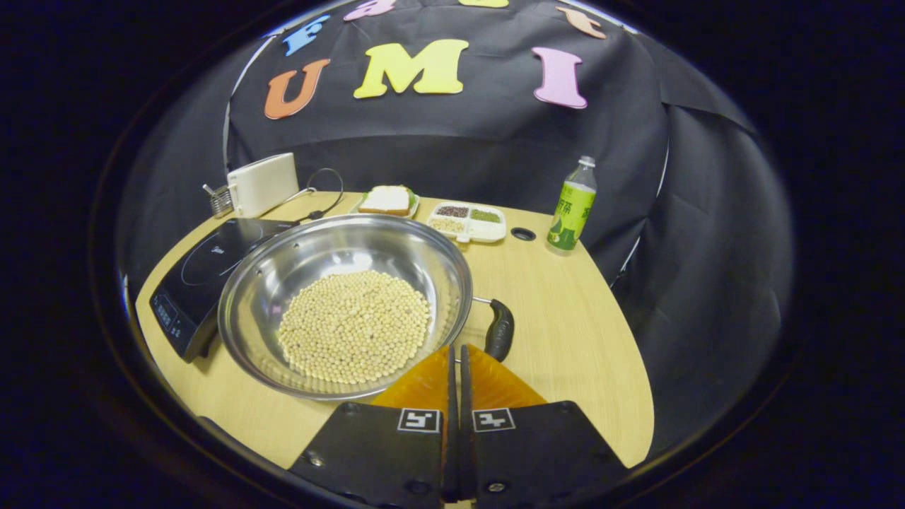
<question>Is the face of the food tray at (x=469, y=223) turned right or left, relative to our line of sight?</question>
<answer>right</answer>
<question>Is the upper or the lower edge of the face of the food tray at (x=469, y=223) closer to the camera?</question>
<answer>the lower edge</answer>
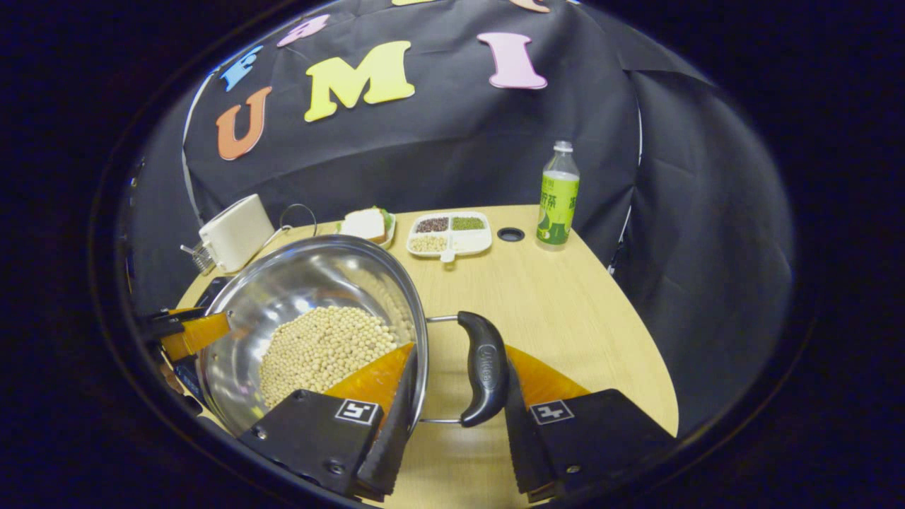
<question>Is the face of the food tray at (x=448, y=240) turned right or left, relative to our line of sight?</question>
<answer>left</answer>
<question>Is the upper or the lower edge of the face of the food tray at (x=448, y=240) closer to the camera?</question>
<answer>the lower edge</answer>
